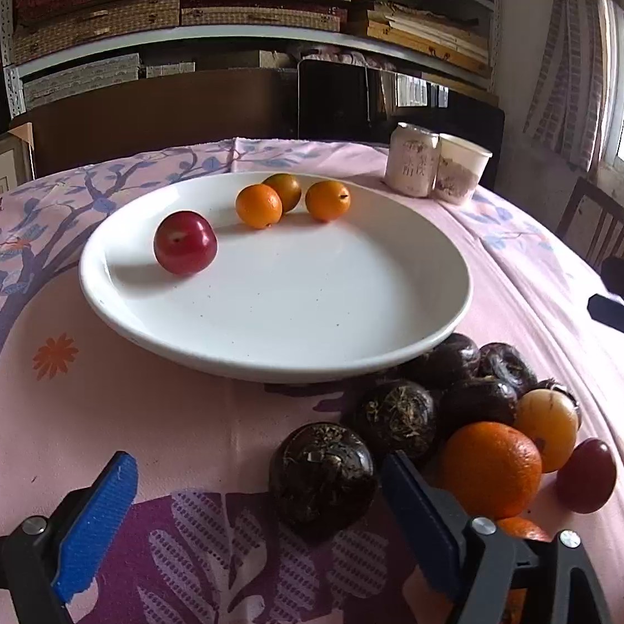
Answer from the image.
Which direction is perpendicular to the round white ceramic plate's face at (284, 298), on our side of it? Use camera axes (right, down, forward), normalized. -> x=0.14, y=-0.77, z=-0.62
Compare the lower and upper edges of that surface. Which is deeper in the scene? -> Upper.
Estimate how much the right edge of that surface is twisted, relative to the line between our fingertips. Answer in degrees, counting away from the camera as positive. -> 1
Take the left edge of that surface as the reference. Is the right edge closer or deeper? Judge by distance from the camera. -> Deeper.
